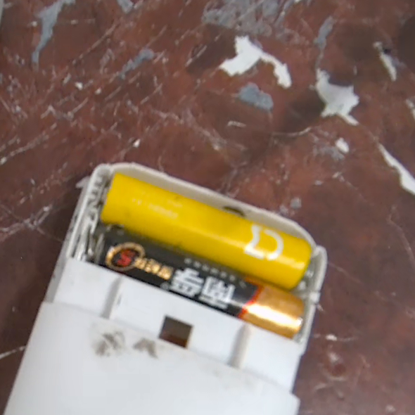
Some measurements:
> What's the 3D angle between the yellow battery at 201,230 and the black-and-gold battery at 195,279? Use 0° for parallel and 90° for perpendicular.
1 deg
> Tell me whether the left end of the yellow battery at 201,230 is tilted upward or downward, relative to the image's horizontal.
upward
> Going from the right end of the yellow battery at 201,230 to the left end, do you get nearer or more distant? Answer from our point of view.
nearer
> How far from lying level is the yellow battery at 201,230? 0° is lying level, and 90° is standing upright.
0 deg
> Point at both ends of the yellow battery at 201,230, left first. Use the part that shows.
107,193 and 305,271
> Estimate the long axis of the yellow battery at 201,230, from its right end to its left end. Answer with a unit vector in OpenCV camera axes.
x=-0.91, y=-0.37, z=-0.18
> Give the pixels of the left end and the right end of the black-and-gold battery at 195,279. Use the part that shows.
97,241 and 303,323
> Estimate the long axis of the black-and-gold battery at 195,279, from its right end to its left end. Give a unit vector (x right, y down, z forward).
x=-0.91, y=-0.37, z=-0.16
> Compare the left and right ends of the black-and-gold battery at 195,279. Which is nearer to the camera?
the left end
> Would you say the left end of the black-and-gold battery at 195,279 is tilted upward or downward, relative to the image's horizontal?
upward
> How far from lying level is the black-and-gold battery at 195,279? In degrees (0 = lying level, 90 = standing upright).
1 deg
